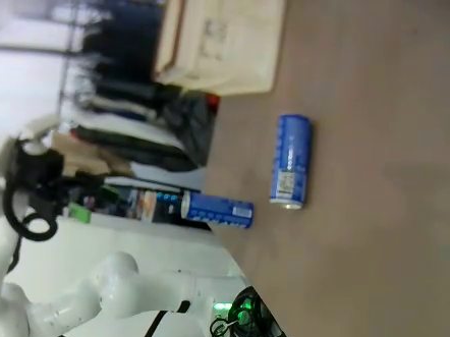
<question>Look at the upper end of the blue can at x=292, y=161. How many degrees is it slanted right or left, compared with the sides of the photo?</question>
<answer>Right by 7°</answer>
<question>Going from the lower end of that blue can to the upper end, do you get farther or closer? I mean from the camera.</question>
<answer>Farther</answer>
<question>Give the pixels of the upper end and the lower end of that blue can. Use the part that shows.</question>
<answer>x=296, y=114 and x=285, y=208</answer>
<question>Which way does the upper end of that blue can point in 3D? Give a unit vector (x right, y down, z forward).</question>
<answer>[0.15, -0.97, 0.20]</answer>
